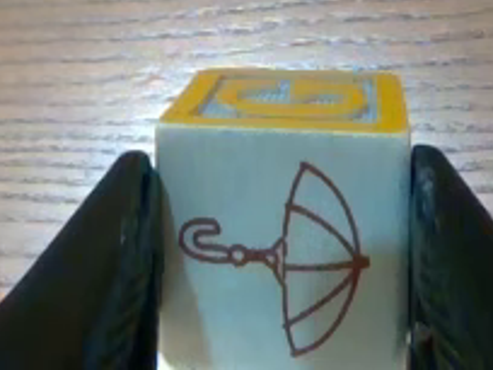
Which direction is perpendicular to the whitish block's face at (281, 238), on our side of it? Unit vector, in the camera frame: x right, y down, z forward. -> [-0.10, 0.30, -0.95]
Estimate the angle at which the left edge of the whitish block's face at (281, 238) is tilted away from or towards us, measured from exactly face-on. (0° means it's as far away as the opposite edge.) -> away by 4°
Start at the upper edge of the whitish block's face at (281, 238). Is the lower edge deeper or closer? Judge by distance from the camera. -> deeper
